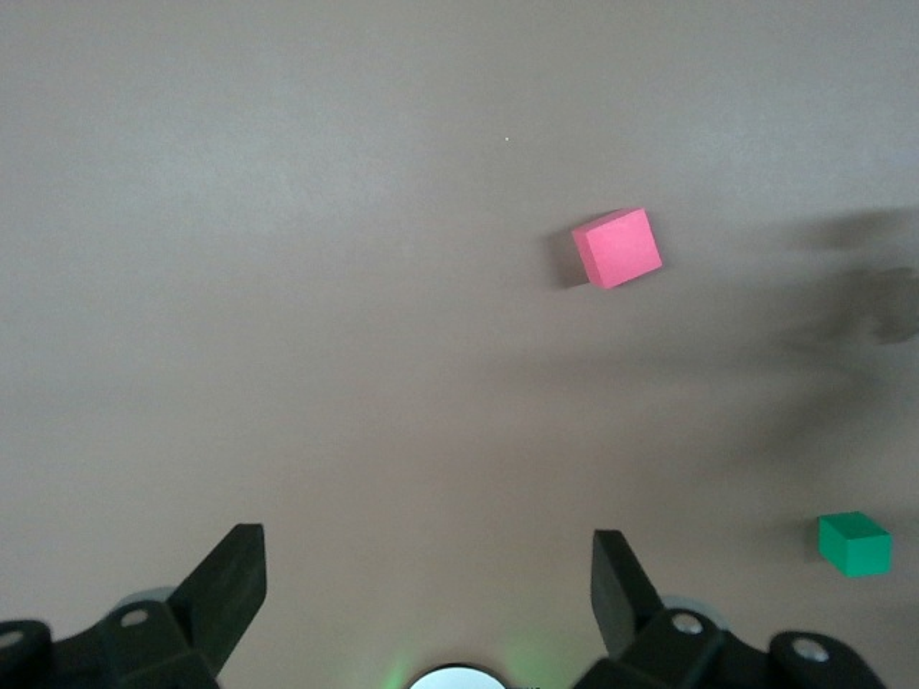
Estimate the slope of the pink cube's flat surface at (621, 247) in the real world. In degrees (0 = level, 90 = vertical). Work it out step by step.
Normal (right, down, forward): [0.01, 0.22, -0.98]
Up: [0.01, 0.22, -0.98]
Result: 0 degrees

